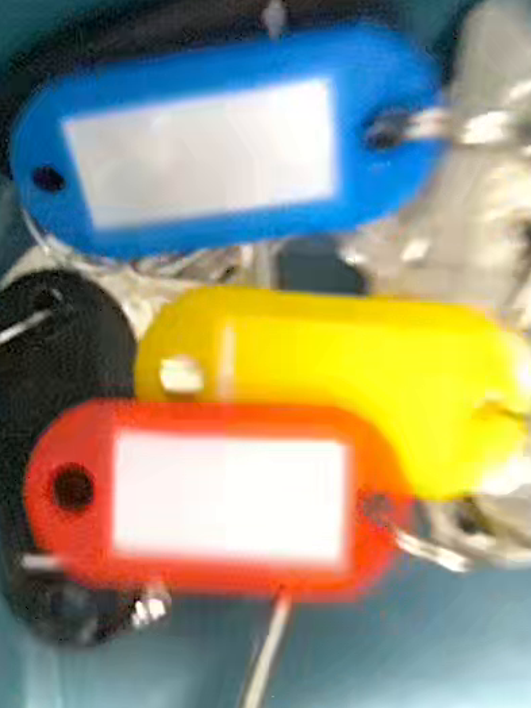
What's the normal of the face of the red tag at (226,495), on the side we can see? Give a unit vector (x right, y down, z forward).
(-0.06, -0.06, -1.00)

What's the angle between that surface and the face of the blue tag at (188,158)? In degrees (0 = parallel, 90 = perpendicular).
27 degrees

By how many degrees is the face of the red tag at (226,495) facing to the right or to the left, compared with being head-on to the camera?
to the left by 6 degrees

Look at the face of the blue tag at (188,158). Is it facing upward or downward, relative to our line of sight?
downward

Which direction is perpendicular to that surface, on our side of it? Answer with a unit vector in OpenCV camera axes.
(-0.06, 0.40, -0.91)

